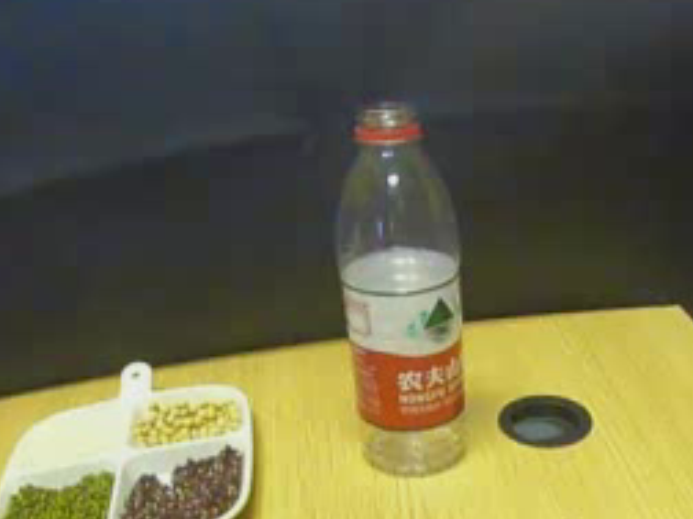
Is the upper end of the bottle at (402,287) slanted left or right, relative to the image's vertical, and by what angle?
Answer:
Left by 4°
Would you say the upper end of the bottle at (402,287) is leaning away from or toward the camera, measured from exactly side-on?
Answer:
Toward
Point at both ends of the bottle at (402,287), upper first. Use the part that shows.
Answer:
(386,102) and (414,474)
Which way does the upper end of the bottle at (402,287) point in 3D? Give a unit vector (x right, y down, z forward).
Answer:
x=-0.08, y=-0.98, z=-0.19
